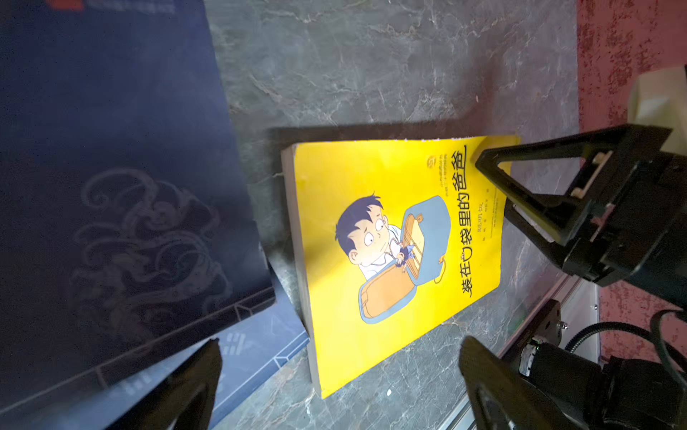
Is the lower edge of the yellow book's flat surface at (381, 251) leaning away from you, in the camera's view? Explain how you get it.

Normal (right, down, forward): x=0.51, y=0.14, z=-0.85
Result: Yes

